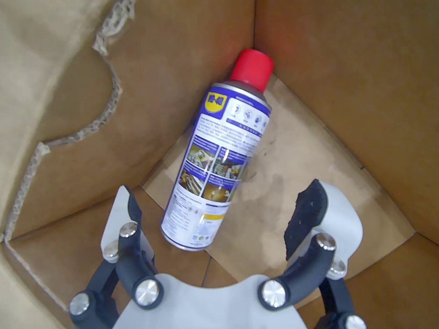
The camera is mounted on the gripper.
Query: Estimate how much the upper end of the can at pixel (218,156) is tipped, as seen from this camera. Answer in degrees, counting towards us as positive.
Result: 8
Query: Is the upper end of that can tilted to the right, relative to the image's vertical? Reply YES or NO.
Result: YES
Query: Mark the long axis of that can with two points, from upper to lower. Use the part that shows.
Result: (261,52) and (179,248)
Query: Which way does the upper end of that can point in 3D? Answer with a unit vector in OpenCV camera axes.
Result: [0.39, -0.91, -0.14]
